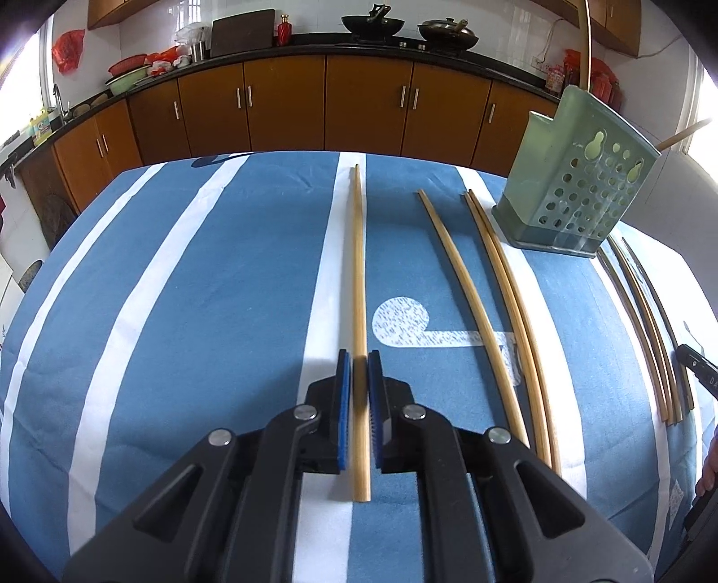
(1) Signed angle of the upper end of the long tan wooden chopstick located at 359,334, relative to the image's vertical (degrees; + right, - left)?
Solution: -1
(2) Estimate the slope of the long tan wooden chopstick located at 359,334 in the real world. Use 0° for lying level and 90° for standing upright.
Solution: 2°
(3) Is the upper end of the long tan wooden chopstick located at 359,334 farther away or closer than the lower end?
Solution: farther away
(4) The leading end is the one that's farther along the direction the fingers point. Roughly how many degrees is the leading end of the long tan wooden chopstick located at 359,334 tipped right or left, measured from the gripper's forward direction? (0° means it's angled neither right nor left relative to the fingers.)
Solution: 0°
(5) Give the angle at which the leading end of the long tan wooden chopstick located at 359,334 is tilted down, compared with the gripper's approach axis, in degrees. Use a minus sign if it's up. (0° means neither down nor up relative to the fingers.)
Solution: -34
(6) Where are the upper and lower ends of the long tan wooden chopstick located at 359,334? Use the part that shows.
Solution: 357,164 and 361,501
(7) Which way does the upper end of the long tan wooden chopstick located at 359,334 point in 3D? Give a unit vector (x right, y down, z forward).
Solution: (-0.01, -0.75, 0.66)
